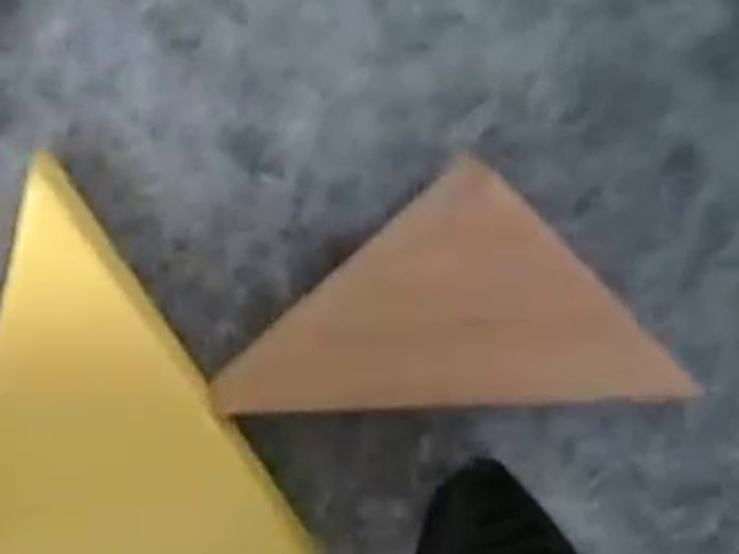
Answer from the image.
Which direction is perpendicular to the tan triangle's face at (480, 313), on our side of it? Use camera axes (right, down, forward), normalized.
[0.28, 0.33, -0.90]
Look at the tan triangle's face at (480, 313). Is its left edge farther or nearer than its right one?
nearer
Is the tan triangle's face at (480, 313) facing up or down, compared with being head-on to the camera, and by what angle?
down by 23°
